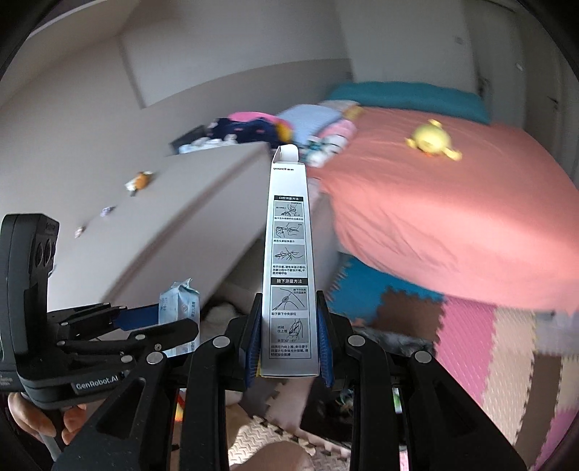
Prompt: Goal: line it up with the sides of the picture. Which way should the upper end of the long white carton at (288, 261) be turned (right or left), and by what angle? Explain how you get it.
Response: Ends: upper (288, 144); lower (288, 377)
Result: 0°

